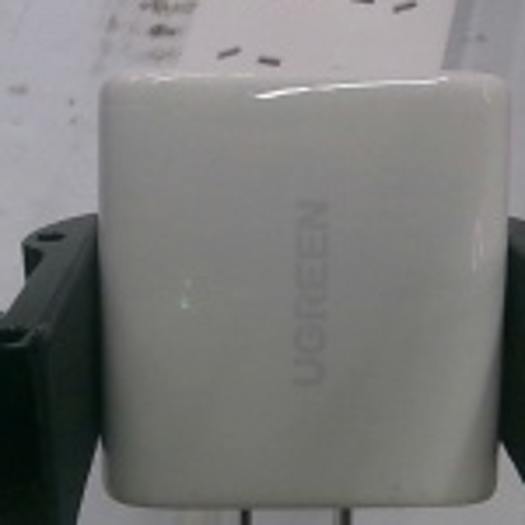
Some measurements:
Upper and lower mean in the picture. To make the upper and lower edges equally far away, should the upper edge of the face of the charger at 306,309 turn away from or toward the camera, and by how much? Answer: Turn it 8° away from the camera
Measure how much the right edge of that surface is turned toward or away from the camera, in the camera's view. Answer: 5° away
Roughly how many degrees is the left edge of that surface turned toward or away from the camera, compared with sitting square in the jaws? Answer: 1° away
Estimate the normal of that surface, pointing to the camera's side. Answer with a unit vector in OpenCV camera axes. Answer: x=0.03, y=0.07, z=-1.00
